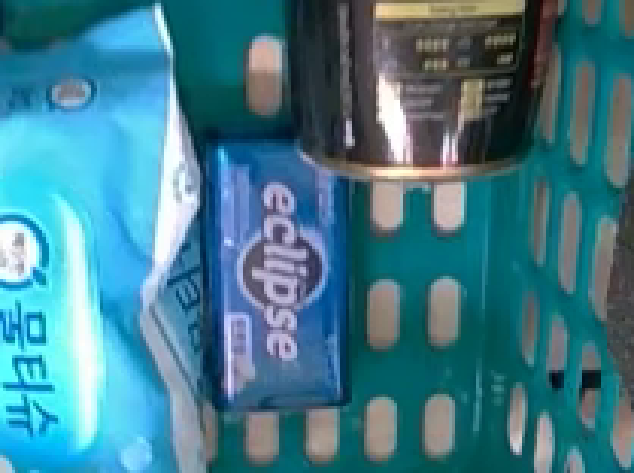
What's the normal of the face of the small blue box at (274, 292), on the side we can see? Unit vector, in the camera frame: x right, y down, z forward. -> [0.09, 0.30, -0.95]
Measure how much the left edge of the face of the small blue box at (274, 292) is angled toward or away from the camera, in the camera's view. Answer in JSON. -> {"direction": "toward", "degrees": 3}
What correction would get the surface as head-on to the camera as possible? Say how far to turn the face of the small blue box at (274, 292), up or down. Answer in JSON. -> {"turn": "up", "degrees": 20}
